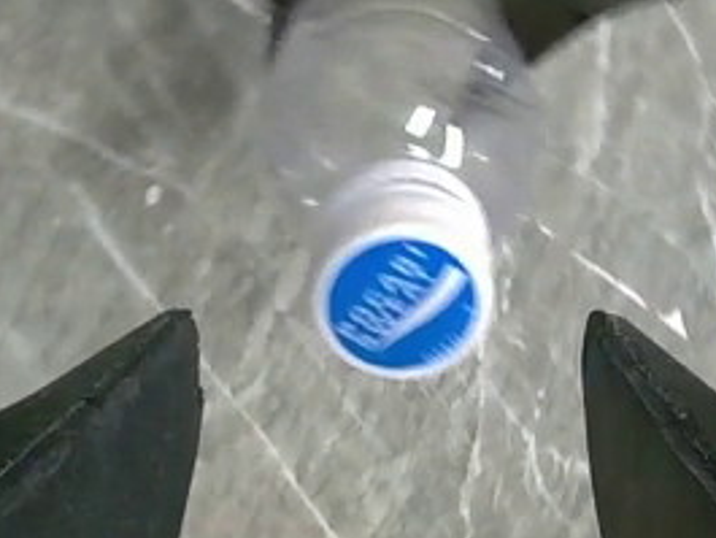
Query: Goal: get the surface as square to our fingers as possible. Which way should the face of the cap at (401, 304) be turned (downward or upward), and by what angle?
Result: turn it 26 degrees down
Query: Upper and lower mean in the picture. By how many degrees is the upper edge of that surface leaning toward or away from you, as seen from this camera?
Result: 29 degrees toward
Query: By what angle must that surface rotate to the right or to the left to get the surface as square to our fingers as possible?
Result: turn it 2 degrees left
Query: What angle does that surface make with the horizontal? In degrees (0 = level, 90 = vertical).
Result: 29 degrees
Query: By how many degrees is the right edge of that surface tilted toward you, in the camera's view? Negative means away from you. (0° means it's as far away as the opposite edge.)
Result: 0
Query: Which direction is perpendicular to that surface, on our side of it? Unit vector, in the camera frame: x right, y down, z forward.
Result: x=-0.03, y=0.46, z=-0.89
